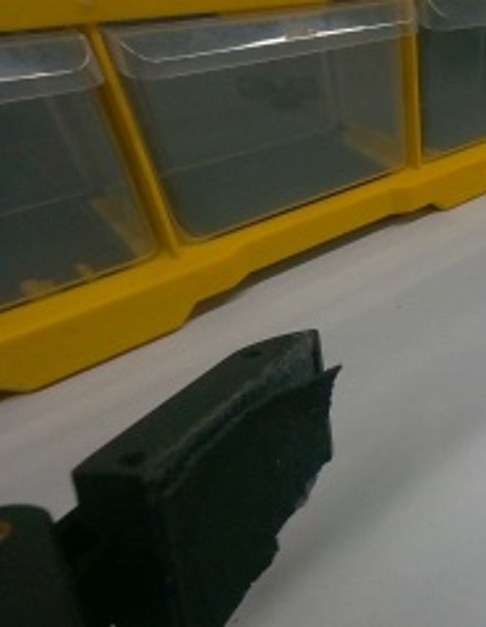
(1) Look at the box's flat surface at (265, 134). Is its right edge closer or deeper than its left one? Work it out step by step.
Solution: Normal (right, down, forward): x=0.46, y=0.48, z=-0.75
Result: deeper
